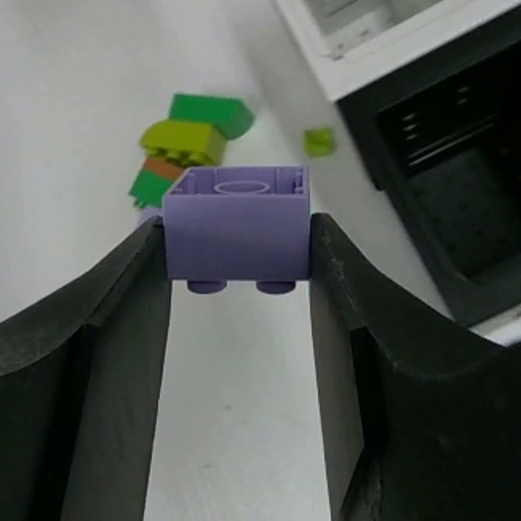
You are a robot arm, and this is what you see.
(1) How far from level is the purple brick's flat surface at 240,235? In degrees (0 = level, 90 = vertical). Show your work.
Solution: Normal (right, down, forward): (-0.06, 0.27, -0.96)
Up: (-0.28, -0.17, -0.94)
Result: 29 degrees
